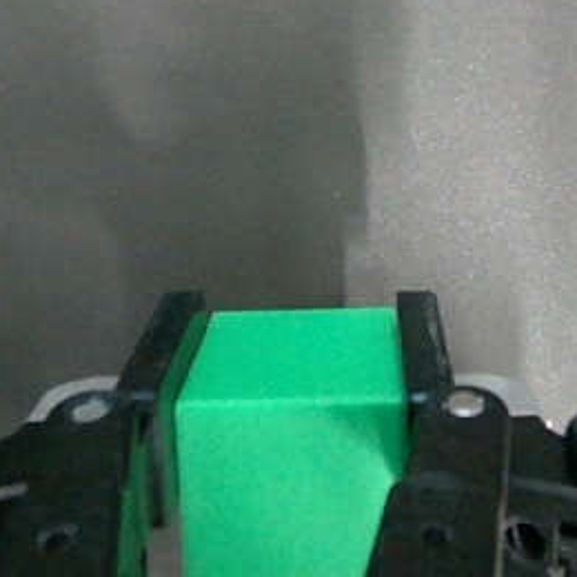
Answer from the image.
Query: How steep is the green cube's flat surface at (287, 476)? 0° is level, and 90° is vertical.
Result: 10°
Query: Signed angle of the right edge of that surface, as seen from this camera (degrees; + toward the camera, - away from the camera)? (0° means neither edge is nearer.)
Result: 4
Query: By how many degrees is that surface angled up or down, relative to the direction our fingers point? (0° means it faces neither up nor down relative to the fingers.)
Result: 0°
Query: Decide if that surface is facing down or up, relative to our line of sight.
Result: down
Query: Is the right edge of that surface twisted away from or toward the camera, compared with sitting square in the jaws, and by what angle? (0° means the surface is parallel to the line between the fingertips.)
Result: 1° away
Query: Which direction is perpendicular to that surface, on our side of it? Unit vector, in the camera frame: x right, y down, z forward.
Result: x=-0.06, y=0.35, z=-0.93
